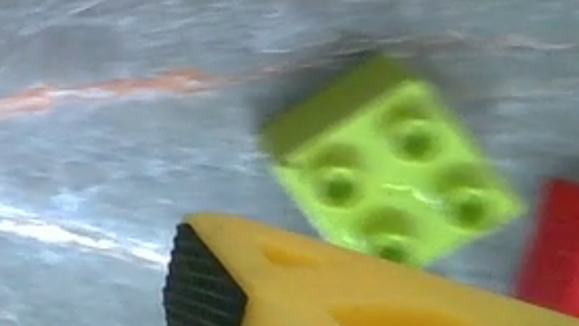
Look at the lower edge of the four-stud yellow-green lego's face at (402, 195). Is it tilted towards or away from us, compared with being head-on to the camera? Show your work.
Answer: Normal (right, down, forward): (0.16, 0.37, -0.92)
Result: Away from us
